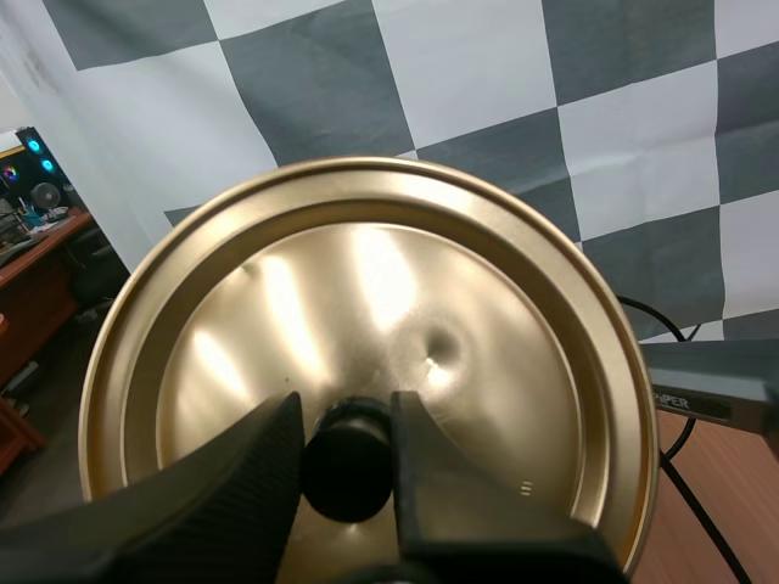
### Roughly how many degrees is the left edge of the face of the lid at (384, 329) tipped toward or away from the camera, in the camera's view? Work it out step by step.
Normal (right, down, forward): (-0.06, -0.06, -1.00)
Result: Away by 4°.

